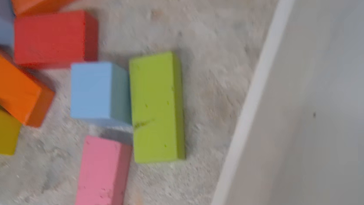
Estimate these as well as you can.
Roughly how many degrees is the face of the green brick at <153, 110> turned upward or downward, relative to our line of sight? Upward by 12°.
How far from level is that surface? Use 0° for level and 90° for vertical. 1°.
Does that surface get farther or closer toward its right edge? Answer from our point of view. Closer.
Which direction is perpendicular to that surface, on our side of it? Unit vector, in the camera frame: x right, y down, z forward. x=-0.37, y=-0.22, z=-0.90
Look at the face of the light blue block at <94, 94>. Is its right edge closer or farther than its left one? Closer.
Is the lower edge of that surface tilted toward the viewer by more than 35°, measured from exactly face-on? No.
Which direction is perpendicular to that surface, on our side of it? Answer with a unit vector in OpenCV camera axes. x=-0.35, y=-0.20, z=-0.91
